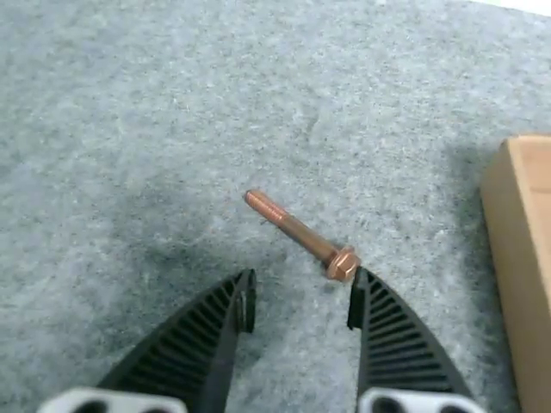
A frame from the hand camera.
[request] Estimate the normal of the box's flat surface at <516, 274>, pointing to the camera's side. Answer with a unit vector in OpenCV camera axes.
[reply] (-0.99, -0.07, 0.11)
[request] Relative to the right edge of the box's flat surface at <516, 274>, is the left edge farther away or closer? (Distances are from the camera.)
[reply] Farther away
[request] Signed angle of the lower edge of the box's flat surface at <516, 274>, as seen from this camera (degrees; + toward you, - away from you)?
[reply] 6
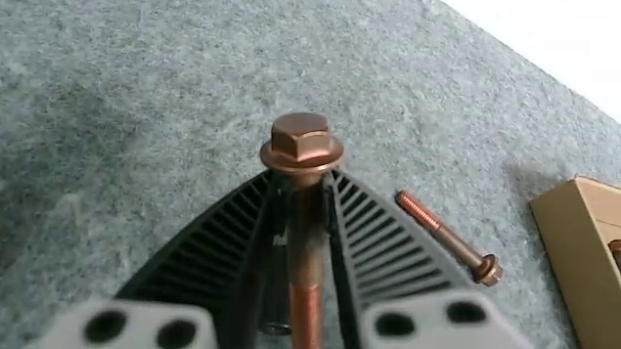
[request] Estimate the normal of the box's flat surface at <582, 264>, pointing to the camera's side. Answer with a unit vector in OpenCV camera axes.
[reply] (-0.88, -0.20, -0.43)
